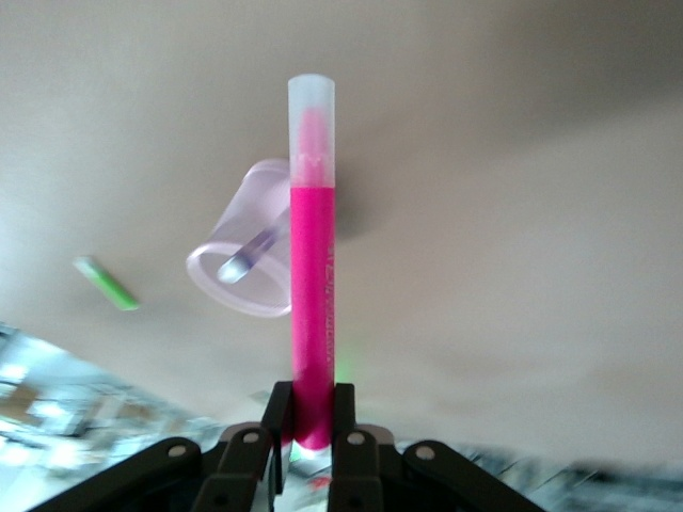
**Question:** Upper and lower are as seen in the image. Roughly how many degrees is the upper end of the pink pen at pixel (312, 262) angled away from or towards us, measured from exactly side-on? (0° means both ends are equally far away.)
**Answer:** 6 degrees towards

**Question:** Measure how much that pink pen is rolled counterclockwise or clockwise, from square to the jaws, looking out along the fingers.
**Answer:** 1 degree CW

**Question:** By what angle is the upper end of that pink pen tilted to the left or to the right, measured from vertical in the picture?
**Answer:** 0 degrees

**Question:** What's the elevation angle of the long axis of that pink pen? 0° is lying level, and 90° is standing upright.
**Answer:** 47 degrees

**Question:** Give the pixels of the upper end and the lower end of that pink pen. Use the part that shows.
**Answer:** (312, 75) and (312, 452)

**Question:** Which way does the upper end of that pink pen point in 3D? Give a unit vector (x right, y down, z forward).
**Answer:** (0.01, -1.00, -0.07)

